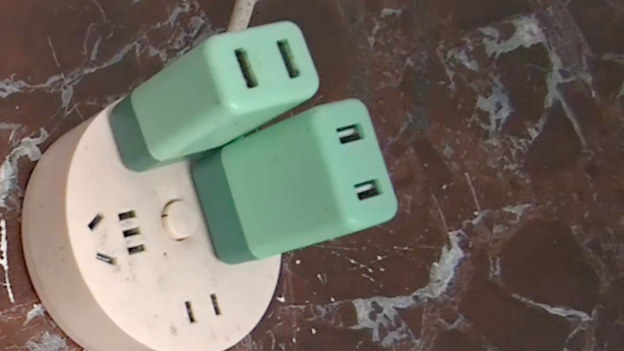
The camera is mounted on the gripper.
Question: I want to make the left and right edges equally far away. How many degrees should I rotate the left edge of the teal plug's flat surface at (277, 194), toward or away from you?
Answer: turn it 29 degrees toward me

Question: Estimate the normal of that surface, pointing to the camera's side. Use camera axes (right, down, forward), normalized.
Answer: [-0.45, 0.13, -0.88]

